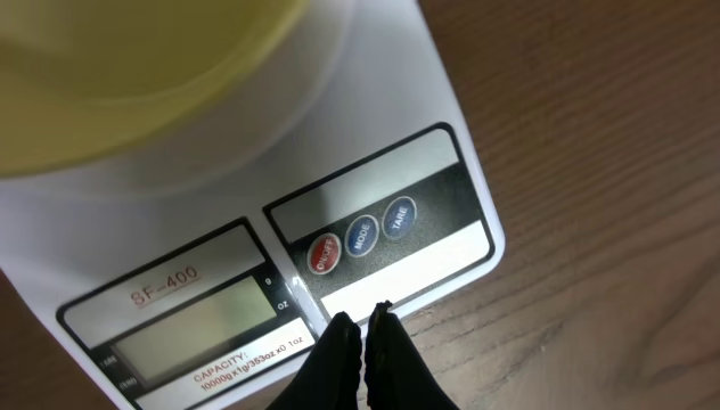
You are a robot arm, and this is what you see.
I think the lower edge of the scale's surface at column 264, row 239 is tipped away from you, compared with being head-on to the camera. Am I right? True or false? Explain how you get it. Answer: Normal (right, down, forward): [0.16, 0.24, -0.96]
Result: True.
